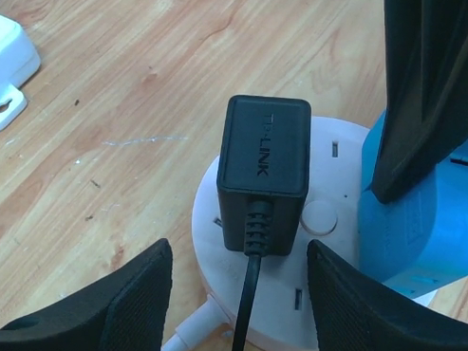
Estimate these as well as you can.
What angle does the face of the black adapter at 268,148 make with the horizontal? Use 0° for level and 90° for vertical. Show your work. Normal (right, down, forward): x=-0.04, y=-0.49, z=-0.87
Up: x=-0.02, y=-0.50, z=-0.86
Result: 1 deg
